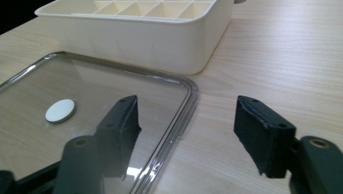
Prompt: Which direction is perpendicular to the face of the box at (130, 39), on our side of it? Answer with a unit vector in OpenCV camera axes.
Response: x=-0.42, y=0.73, z=-0.53

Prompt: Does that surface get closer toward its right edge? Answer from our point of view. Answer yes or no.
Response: yes

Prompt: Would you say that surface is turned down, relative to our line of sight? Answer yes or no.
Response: yes

